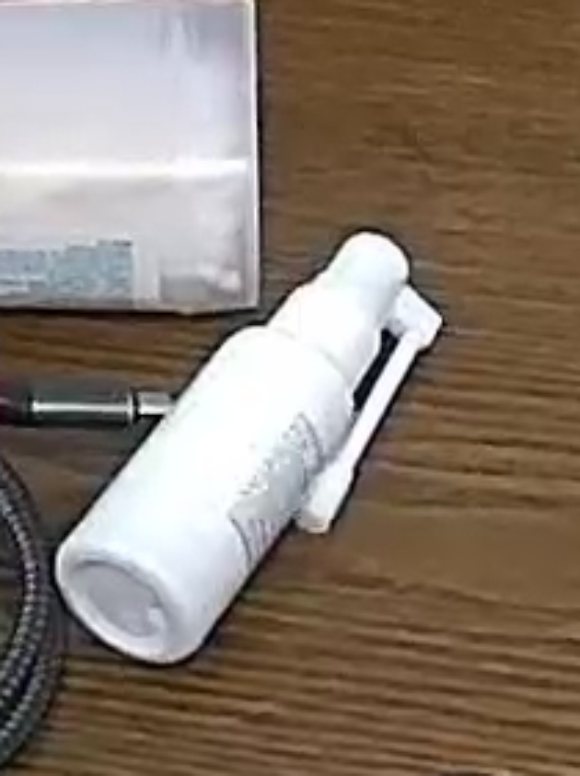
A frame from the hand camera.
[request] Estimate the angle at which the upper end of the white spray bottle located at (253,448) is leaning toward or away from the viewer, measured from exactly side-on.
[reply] Away by 41 degrees
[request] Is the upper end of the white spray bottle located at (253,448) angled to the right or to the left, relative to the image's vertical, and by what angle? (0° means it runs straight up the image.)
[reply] Right by 38 degrees
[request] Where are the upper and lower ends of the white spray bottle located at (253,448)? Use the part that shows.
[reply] (406,251) and (96,642)
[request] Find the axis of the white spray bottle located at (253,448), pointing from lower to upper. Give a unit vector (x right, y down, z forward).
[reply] (0.46, -0.58, 0.67)
